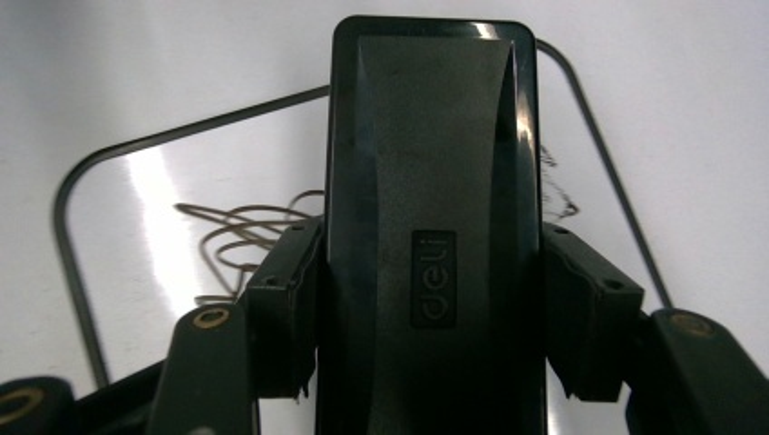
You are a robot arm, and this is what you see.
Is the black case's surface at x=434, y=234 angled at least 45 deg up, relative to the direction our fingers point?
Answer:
no
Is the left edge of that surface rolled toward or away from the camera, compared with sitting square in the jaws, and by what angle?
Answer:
away from the camera by 1 deg
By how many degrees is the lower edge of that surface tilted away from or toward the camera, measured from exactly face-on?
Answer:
toward the camera by 4 deg
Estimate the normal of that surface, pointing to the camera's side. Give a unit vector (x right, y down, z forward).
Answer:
[-0.01, -0.11, -0.99]
